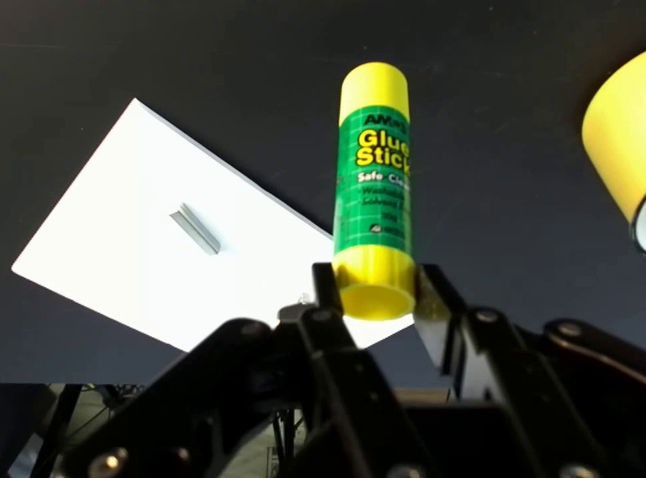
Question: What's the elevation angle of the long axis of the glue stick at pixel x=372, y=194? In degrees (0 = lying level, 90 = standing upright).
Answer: 74 deg

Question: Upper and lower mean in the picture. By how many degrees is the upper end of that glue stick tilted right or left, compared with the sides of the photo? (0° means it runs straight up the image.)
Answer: left by 2 deg

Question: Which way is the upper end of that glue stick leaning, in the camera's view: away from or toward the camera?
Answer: away

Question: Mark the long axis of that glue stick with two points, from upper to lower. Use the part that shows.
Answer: x=368, y=63 and x=376, y=320

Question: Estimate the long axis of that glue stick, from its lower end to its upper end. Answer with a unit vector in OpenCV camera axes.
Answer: [0.02, -0.88, 0.48]

